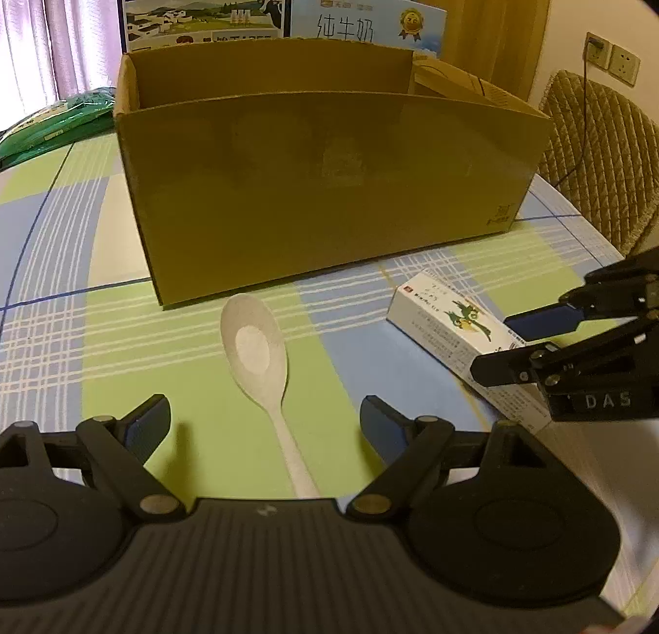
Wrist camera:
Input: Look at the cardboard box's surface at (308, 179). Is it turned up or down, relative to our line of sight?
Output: Down.
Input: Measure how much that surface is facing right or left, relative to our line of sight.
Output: 27 degrees right.
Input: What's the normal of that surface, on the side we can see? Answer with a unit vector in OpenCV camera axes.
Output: [0.42, 0.75, -0.52]
